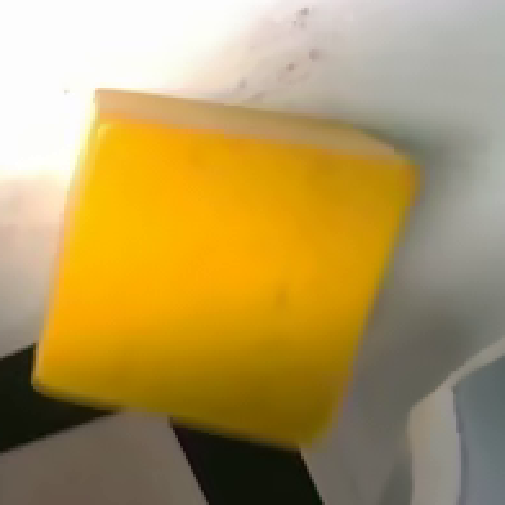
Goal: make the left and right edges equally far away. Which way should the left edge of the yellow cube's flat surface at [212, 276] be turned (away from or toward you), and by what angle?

Turn it away from me by 7°

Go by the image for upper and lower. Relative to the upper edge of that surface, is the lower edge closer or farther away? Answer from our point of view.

Farther away

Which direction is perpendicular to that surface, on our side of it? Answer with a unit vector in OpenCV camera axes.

(0.15, 0.22, -0.96)

